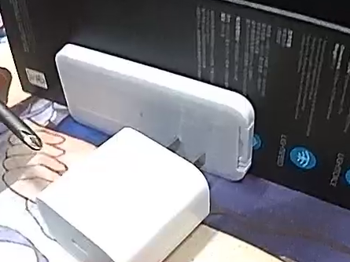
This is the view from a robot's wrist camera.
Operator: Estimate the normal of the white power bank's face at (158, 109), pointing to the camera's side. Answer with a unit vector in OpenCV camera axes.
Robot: x=-0.50, y=0.59, z=-0.63
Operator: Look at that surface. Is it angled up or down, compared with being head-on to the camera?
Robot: Down
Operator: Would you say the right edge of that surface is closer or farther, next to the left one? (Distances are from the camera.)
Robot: Closer
